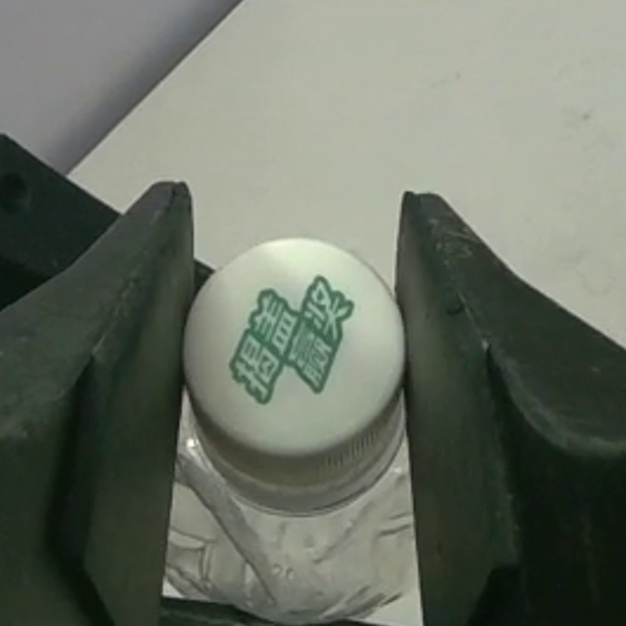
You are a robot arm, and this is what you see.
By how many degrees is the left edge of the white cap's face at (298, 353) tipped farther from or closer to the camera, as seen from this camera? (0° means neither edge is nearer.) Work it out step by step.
Normal (right, down, forward): (-0.05, -0.32, -0.95)
Result: 4° farther
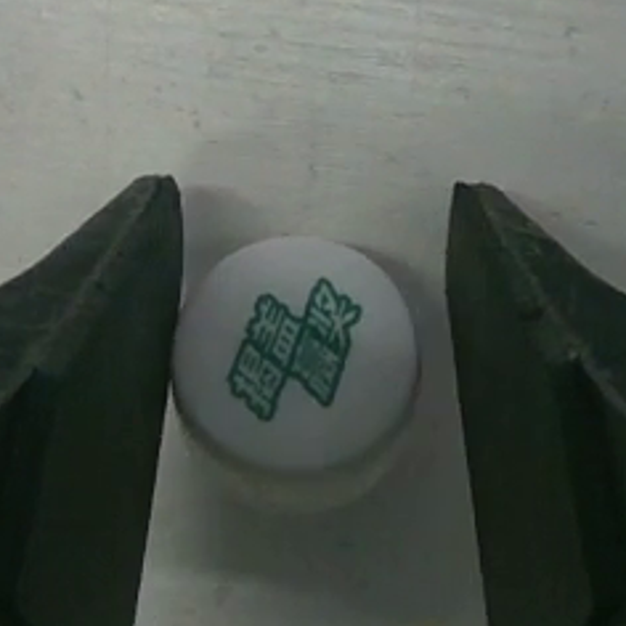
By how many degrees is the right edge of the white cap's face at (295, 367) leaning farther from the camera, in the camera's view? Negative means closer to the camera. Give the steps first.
Normal (right, down, forward): (-0.04, -0.09, -1.00)
Result: -3
